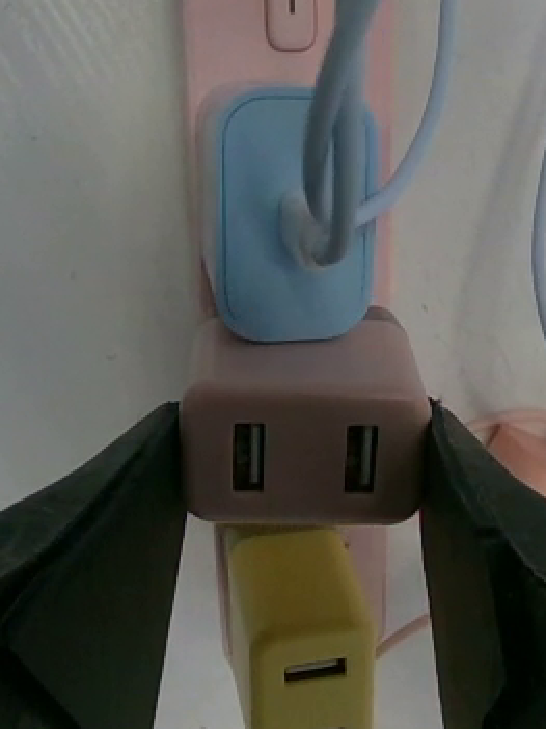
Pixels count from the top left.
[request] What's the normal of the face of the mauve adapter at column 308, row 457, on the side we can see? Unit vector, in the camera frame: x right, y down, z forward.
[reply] [-0.03, 0.39, -0.92]
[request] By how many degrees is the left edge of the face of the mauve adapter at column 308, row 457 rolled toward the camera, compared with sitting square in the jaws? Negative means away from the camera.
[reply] 3
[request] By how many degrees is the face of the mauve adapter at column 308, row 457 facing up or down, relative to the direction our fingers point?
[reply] 30° up
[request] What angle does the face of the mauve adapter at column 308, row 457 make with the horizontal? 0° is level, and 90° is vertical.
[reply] 11°
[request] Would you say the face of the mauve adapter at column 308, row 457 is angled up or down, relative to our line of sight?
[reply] down
